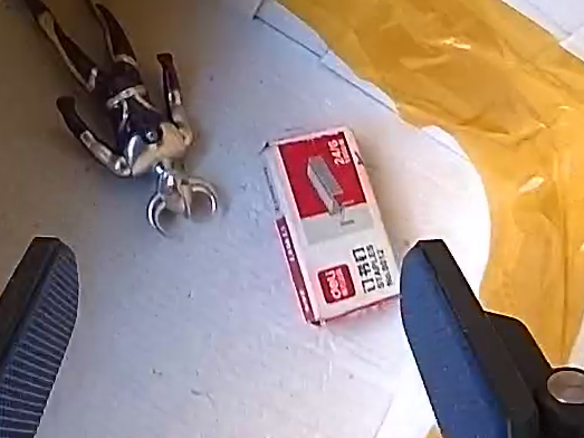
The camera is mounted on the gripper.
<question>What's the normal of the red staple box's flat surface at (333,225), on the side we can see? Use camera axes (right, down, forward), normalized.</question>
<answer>(0.33, -0.23, -0.92)</answer>
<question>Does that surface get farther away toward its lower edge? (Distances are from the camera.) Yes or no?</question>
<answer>no</answer>
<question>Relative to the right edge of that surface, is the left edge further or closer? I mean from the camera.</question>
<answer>closer</answer>
